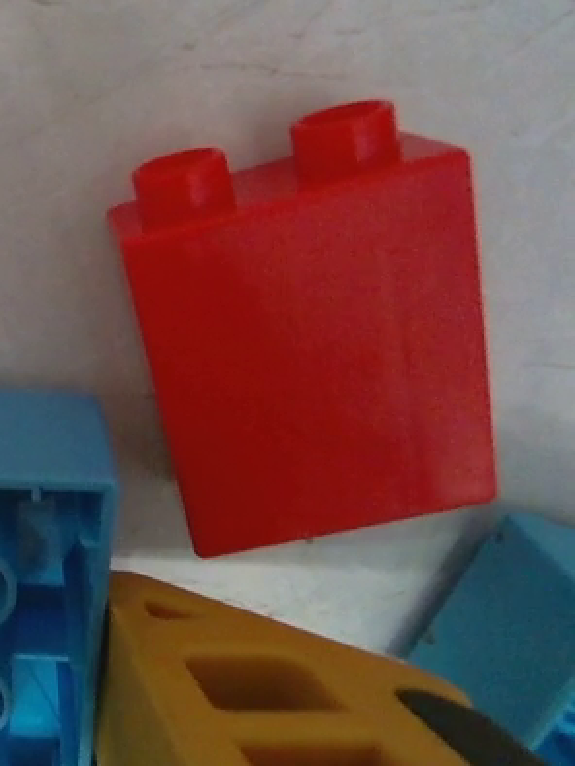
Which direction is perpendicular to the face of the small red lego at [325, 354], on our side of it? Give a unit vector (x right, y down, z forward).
(0.29, 0.42, -0.86)
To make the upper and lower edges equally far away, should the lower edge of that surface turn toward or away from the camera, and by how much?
Turn it toward the camera by 24°
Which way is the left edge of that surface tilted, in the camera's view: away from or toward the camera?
Toward
